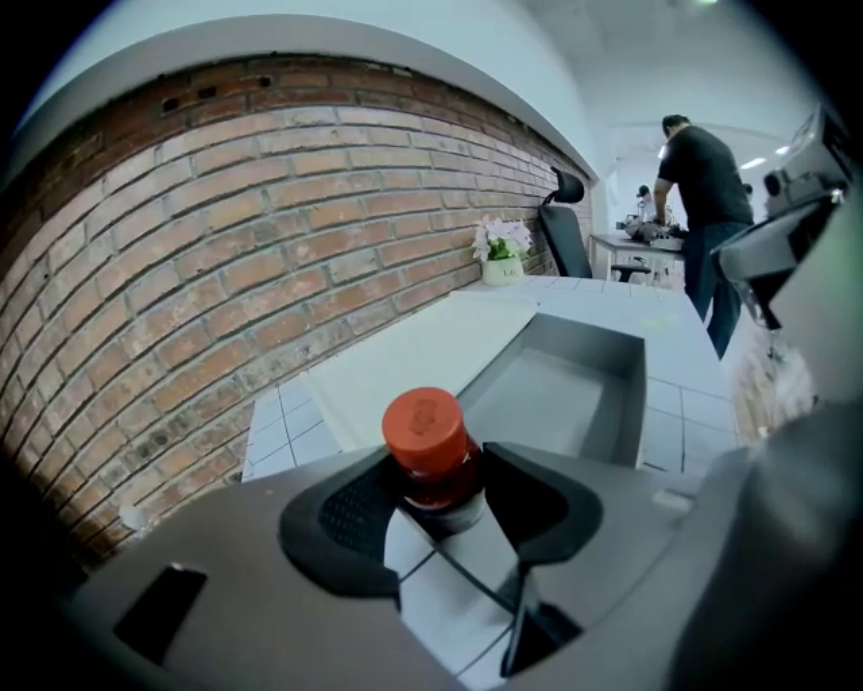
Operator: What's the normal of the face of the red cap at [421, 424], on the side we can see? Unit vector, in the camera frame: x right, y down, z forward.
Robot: x=-0.19, y=-0.78, z=-0.59
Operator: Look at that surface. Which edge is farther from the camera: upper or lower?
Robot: Upper.
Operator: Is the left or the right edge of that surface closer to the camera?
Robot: Right.
